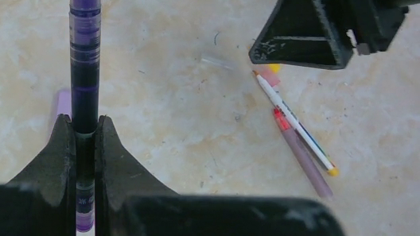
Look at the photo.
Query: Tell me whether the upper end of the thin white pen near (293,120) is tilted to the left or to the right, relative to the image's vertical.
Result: Left
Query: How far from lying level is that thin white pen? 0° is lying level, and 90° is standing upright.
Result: 2°
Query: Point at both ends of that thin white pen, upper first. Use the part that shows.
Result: (254,71) and (337,175)
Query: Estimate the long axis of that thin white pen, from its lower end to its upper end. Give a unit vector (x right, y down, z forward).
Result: (-0.55, -0.83, 0.10)
